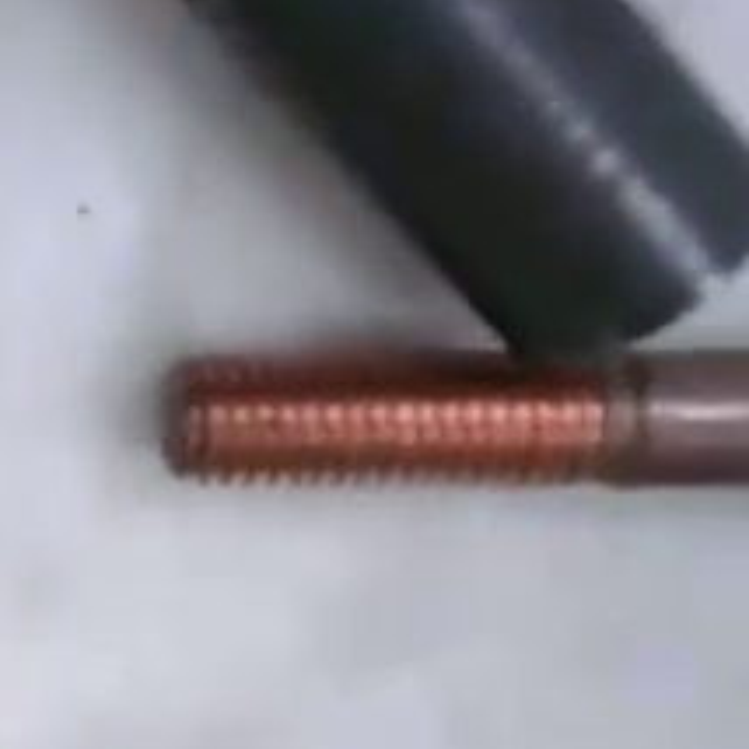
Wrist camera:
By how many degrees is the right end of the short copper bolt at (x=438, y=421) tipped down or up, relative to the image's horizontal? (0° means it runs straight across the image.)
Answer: Down by 1 degree
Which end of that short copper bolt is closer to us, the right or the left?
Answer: The left end
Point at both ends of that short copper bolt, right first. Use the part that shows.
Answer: (x=748, y=429) and (x=166, y=415)
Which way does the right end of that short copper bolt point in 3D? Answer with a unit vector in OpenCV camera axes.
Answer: [0.93, 0.04, 0.36]
